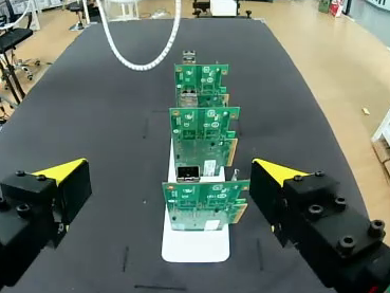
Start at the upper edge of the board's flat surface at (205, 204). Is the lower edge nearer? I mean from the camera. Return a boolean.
False
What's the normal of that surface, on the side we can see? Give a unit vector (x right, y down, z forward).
[0.02, 0.78, -0.62]
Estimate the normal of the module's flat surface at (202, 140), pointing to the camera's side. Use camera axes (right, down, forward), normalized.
[0.01, 0.77, -0.64]
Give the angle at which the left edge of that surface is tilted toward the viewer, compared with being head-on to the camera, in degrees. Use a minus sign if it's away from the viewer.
3
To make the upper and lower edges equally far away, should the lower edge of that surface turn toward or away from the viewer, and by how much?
Turn it toward the viewer by 49°.
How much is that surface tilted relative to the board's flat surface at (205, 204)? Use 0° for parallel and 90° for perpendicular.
1°.
